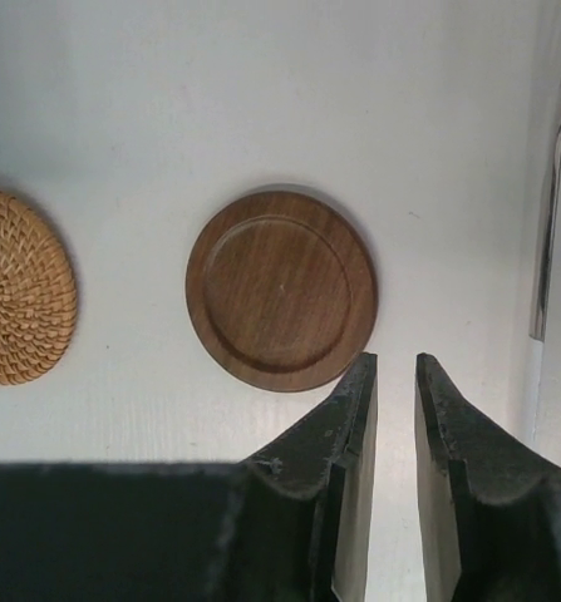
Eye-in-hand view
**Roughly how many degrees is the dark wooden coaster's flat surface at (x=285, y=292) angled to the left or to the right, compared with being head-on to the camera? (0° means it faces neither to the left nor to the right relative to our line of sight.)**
to the left by 23 deg

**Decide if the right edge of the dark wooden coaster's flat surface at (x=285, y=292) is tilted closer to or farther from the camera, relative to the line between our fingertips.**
closer to the camera

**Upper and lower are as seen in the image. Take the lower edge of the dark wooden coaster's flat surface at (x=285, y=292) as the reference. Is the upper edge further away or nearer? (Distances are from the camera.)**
nearer

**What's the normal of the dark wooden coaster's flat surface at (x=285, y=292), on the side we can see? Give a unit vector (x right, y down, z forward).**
x=-0.40, y=0.16, z=-0.90

